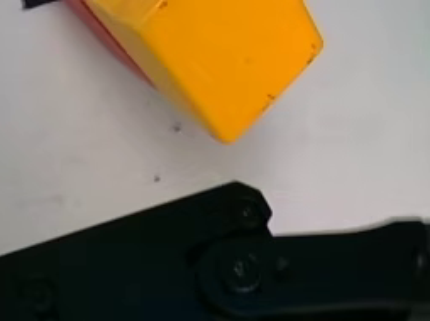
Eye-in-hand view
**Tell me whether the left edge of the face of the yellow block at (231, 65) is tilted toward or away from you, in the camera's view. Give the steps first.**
Normal (right, down, forward): (0.41, 0.37, -0.84)
Result: toward me

